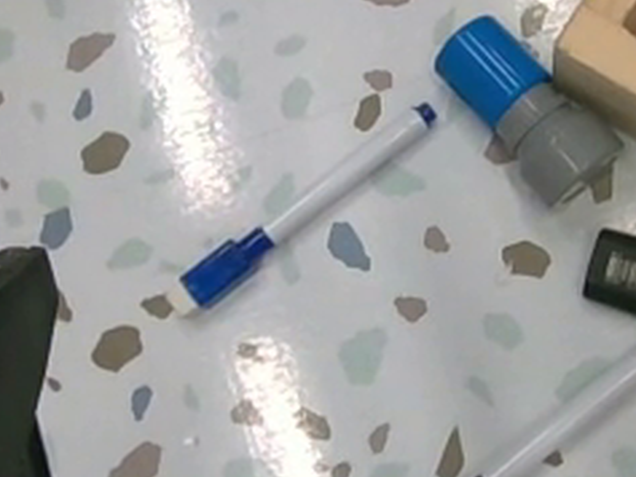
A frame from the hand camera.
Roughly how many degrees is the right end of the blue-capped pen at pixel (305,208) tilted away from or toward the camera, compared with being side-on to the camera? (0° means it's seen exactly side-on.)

0°.

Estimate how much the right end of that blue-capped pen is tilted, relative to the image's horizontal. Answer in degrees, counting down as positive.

-38

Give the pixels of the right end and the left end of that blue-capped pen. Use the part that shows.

(433,109) and (174,308)

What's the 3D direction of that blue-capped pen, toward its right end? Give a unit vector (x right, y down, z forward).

[0.79, -0.61, -0.01]

